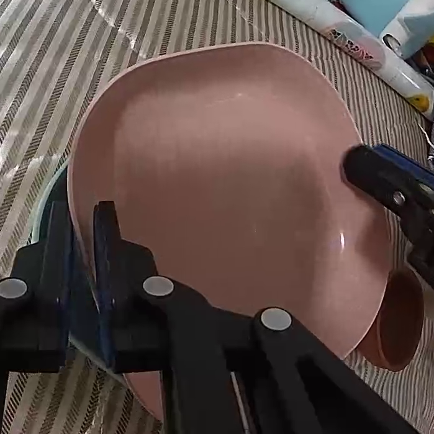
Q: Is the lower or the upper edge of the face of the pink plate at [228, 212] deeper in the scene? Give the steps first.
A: Normal (right, down, forward): (0.47, -0.14, -0.87)
Result: The upper edge
